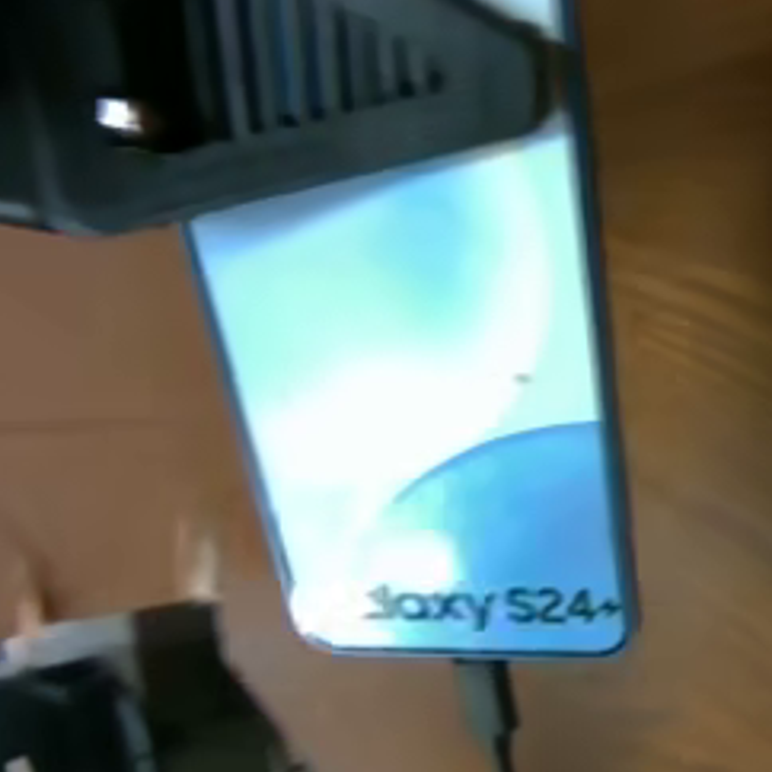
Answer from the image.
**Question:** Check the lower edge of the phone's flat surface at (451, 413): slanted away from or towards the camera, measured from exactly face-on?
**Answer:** away

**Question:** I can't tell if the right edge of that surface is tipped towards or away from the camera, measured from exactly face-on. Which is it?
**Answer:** towards

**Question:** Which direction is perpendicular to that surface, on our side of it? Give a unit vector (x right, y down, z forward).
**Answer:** x=-0.38, y=0.35, z=-0.85

